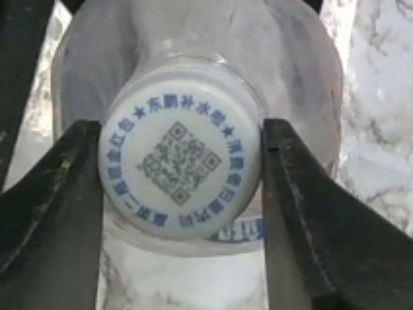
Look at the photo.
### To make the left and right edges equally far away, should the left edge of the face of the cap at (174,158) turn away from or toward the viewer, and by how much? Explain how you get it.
Normal (right, down, forward): (0.01, 0.29, -0.96)
Result: turn it 2° toward the viewer

